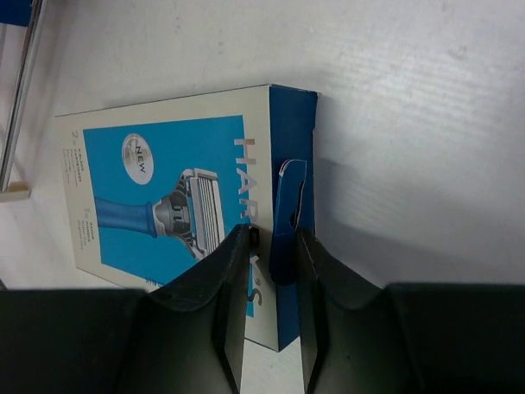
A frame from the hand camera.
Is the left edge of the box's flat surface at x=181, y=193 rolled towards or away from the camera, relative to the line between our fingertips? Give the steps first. Normal (right, down, forward): [-0.61, 0.17, -0.77]
Line between the fingertips: [1.00, 0.01, -0.03]
Result: Away from the camera.
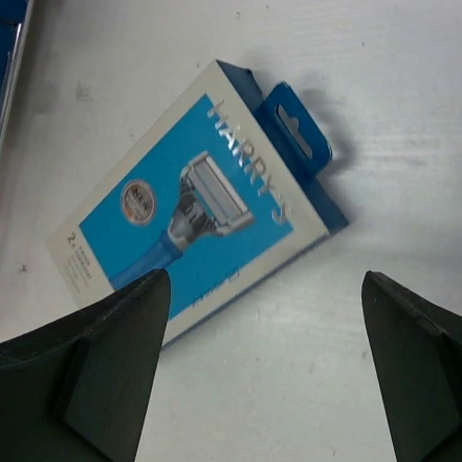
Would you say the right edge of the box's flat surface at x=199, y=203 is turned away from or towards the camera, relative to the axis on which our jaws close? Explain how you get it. Normal (right, down, forward): [-0.53, 0.12, -0.84]
Line between the fingertips: [1.00, 0.01, -0.08]
Result: Towards the camera.
